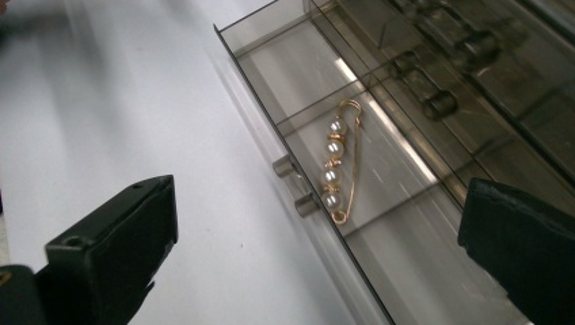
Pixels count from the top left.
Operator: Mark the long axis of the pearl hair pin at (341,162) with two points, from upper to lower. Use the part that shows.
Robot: (347,99) and (335,225)
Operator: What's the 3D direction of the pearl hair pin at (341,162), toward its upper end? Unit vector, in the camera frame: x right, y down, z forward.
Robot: [0.15, -0.93, 0.33]
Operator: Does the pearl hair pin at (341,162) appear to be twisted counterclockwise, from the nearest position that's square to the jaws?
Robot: No.
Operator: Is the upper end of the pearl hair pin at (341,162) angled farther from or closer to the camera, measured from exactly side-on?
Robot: Farther from the camera.
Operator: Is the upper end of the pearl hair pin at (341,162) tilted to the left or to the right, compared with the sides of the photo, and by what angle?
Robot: To the right by 5°.
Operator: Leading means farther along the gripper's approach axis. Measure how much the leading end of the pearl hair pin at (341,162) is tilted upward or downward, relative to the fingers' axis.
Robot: Upward by 52°.
